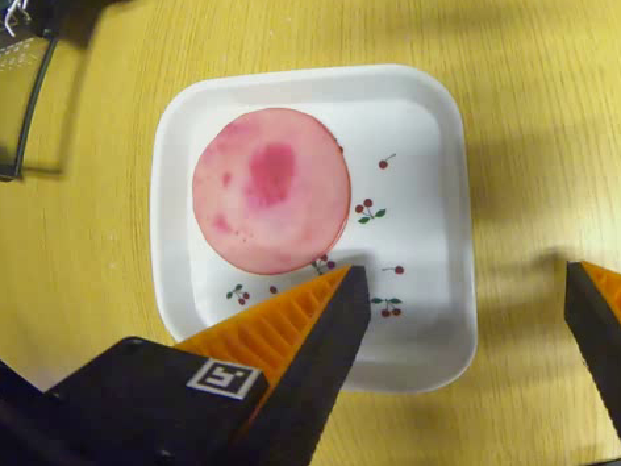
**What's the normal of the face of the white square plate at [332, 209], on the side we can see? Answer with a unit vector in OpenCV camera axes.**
(-0.37, 0.03, -0.93)

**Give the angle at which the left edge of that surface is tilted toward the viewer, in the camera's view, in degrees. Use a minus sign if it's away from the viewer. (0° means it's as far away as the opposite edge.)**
-19

